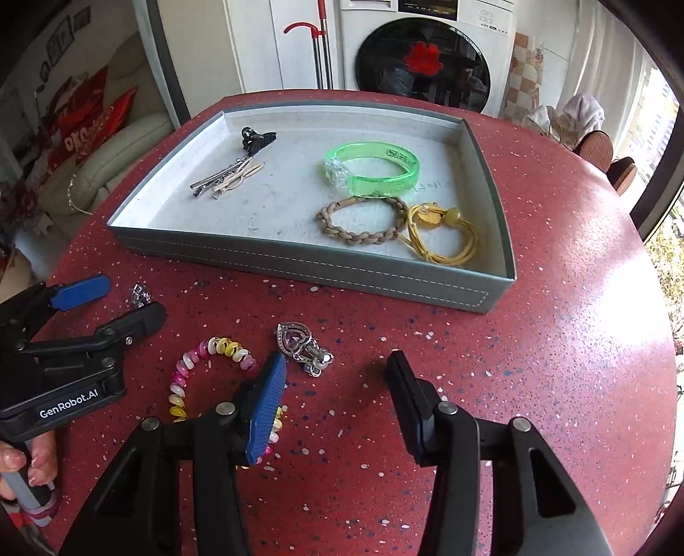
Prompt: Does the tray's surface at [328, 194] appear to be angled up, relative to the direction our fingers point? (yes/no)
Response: Yes

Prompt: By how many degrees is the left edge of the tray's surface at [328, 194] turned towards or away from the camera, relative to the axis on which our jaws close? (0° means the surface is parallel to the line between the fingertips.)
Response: 4 deg away from the camera

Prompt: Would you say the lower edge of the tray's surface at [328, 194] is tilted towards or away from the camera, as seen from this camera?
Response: Towards the camera

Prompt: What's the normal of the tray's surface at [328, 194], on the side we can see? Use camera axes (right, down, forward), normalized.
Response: (-0.04, -0.55, -0.83)

